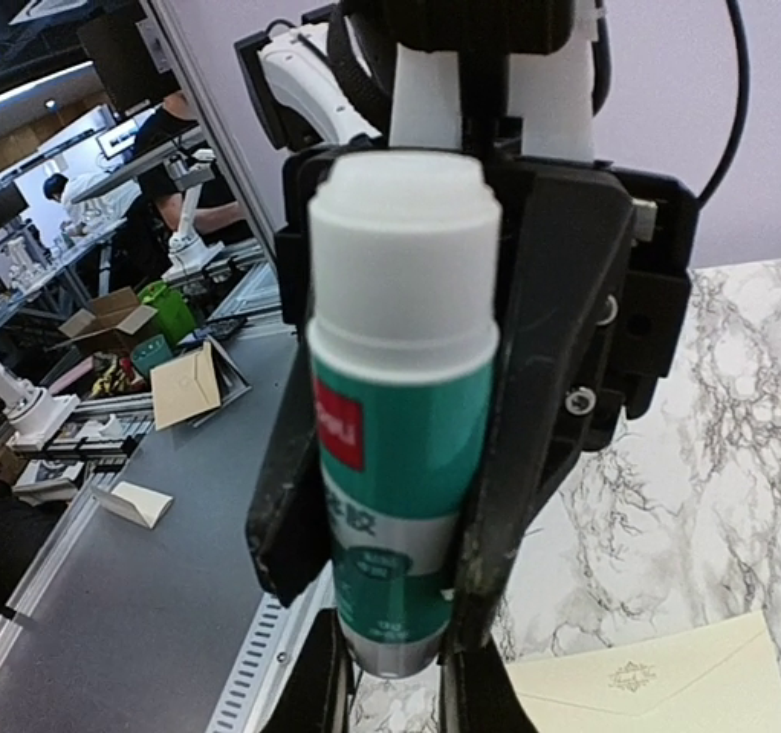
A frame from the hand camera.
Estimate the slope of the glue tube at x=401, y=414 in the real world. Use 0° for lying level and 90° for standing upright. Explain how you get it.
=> Ends: upper x=404, y=151; lower x=393, y=677
Axis, lower to upper (right, down, forward): (0.00, -0.87, -0.49)
Up: (-0.33, -0.76, -0.55)
Result: 69°.
